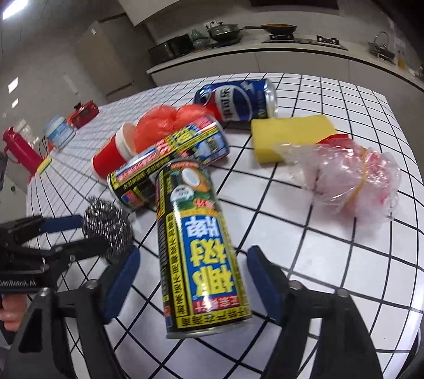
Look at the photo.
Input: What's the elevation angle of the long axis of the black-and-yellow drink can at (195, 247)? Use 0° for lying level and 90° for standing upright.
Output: 5 degrees
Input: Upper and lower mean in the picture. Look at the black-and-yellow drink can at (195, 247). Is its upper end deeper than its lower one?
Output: yes
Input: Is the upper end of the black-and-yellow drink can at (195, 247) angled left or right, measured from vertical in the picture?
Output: left
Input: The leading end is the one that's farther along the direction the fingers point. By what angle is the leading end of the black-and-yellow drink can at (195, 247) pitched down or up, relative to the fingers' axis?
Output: 41 degrees up
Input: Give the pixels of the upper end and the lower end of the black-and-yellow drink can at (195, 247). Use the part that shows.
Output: (181, 158) and (208, 335)
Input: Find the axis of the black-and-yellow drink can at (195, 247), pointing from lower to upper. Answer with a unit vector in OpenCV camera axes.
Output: x=-0.20, y=-0.78, z=0.59
